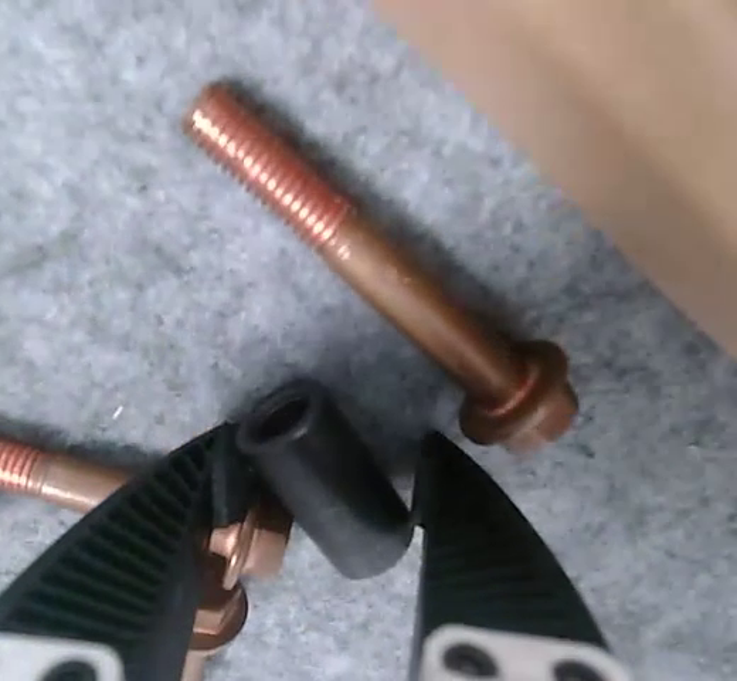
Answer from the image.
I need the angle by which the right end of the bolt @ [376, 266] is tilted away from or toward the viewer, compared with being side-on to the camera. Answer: 16° away
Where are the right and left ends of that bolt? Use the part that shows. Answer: [560, 434] and [195, 99]
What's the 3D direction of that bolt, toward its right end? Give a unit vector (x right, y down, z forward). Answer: [0.71, 0.63, 0.31]
